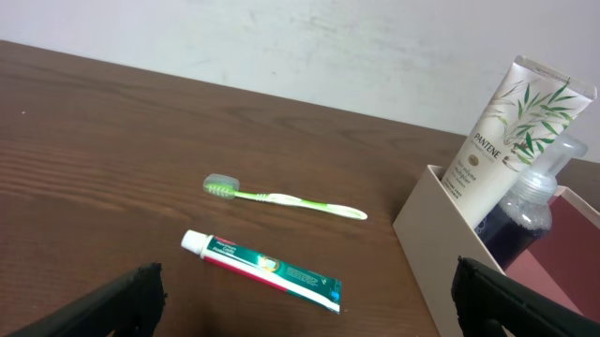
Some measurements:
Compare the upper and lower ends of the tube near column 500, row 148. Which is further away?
lower
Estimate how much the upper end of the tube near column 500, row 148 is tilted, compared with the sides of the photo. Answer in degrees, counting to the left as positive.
-35
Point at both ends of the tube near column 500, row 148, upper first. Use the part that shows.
column 557, row 67 and column 452, row 215
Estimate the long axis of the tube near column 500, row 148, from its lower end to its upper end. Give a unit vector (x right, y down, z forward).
x=0.29, y=-0.82, z=-0.48
